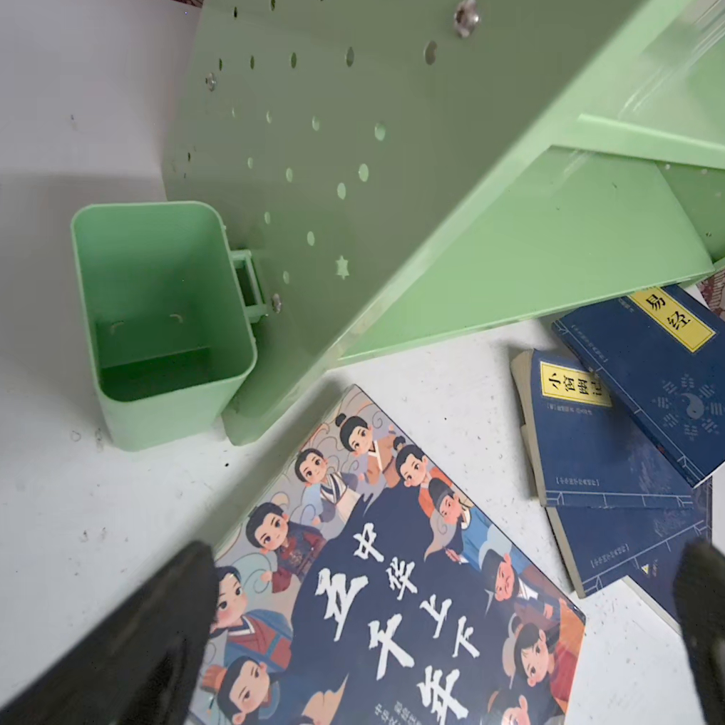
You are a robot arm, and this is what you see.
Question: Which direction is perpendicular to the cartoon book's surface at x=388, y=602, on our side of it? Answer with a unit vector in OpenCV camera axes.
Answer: (0.42, -0.38, -0.83)

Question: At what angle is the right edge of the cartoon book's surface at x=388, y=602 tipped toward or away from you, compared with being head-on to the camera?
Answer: Away from me by 28°

